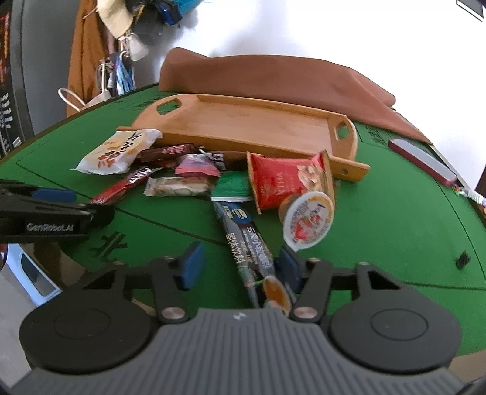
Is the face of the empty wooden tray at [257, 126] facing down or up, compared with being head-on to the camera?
Up.
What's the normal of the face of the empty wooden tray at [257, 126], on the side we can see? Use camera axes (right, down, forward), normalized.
x=0.05, y=-0.78, z=-0.62
